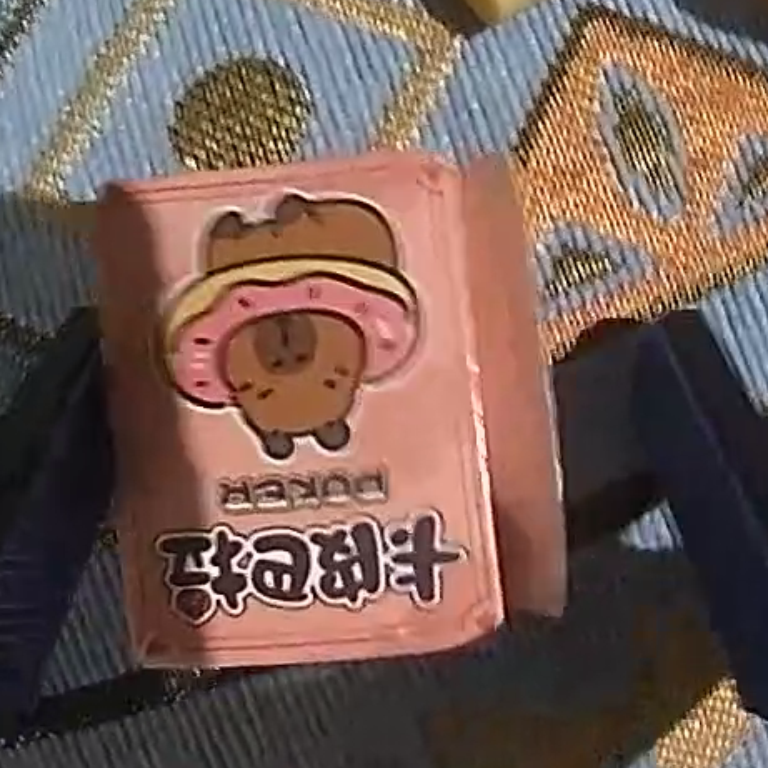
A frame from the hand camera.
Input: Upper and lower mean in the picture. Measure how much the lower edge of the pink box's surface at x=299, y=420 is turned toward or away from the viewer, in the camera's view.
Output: 5° away
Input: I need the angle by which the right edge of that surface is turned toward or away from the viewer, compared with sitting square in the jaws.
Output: 3° toward
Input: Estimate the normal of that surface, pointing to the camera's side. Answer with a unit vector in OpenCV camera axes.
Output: x=-0.03, y=0.06, z=-1.00
